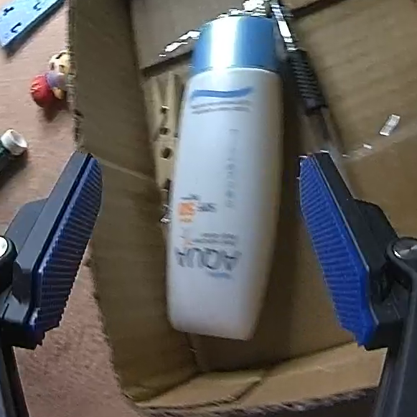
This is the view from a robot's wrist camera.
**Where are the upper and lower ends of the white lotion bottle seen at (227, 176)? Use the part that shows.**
(237, 13) and (213, 337)

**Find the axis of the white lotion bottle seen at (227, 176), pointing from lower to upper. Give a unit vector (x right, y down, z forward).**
[0.08, -0.99, 0.13]

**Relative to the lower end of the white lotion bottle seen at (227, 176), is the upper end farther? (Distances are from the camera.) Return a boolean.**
true

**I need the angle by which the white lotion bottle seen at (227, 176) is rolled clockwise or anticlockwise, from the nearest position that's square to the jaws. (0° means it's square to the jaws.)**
7° clockwise

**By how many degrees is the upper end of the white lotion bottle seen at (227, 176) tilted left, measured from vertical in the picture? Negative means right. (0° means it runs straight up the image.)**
-4

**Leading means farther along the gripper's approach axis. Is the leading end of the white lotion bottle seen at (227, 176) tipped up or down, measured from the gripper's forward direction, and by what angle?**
47° up

